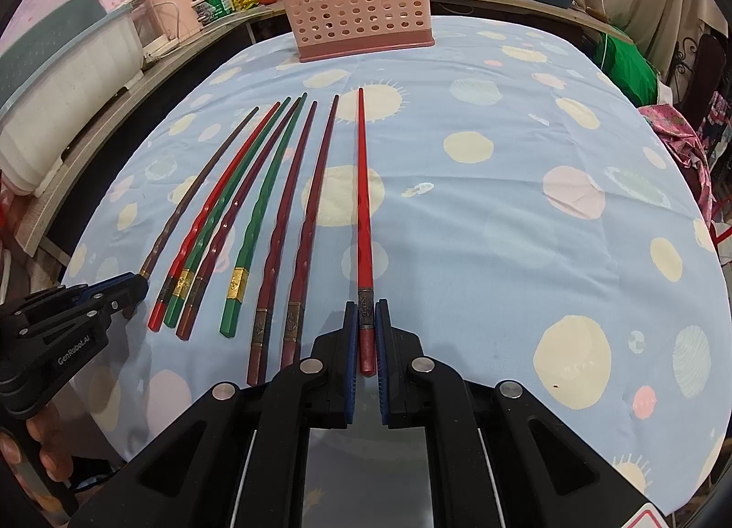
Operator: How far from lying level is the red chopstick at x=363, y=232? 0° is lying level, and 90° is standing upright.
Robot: 2°
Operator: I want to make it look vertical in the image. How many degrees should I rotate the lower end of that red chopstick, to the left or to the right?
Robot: turn it to the left by 1°
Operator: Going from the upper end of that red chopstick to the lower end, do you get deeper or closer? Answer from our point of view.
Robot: closer
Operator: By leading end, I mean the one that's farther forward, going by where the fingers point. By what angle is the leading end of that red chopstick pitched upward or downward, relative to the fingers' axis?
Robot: upward by 40°
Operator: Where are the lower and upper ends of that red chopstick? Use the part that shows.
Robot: x=368, y=376 and x=360, y=87
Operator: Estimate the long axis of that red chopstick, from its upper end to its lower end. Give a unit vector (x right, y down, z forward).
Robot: [0.03, 0.86, -0.51]
